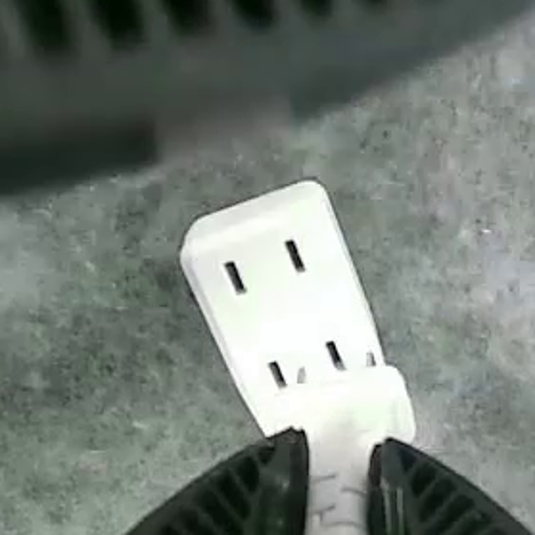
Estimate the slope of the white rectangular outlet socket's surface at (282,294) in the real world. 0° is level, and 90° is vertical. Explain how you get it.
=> Normal (right, down, forward): (-0.37, -0.05, -0.93)
Up: (-0.07, 0.15, -0.99)
Result: 22°
